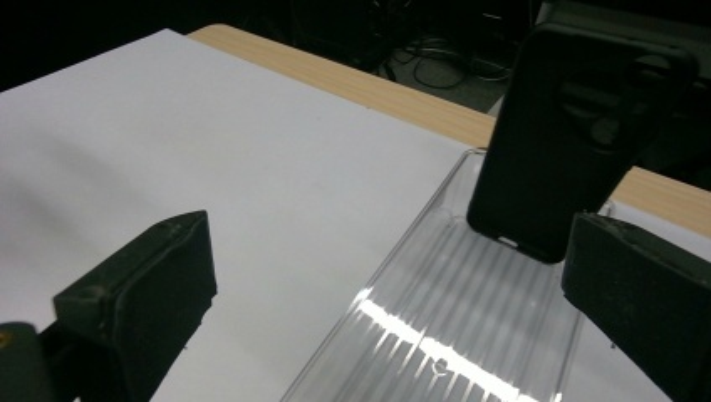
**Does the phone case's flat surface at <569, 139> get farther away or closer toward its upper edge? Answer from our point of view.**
Closer

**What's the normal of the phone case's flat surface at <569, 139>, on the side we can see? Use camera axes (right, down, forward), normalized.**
[-0.52, 0.61, -0.60]

